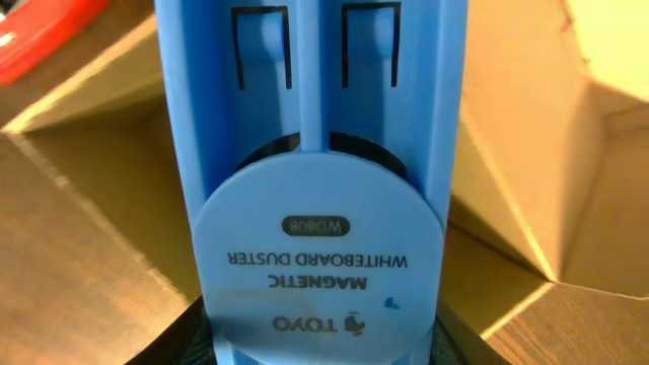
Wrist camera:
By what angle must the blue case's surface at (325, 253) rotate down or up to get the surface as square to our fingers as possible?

Turn it 8° down

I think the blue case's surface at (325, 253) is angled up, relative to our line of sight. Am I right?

Nope

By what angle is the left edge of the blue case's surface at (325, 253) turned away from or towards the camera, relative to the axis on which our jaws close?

3° away from the camera

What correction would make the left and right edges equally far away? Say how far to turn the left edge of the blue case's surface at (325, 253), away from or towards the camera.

Turn it 4° towards the camera

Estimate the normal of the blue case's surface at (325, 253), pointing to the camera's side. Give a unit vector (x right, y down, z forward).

[-0.06, 0.28, -0.96]

